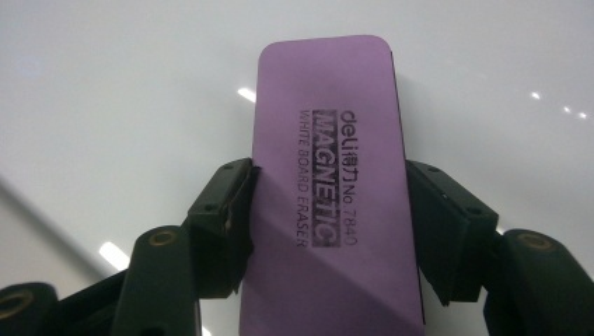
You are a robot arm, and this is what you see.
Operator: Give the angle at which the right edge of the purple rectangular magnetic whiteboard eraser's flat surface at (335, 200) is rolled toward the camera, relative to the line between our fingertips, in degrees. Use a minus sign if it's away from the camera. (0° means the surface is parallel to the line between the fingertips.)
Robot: 7
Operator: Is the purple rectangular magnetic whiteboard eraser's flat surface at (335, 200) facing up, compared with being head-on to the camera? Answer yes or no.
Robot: yes
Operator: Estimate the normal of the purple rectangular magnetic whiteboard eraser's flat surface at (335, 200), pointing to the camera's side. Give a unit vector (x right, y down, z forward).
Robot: x=-0.12, y=-0.33, z=-0.94
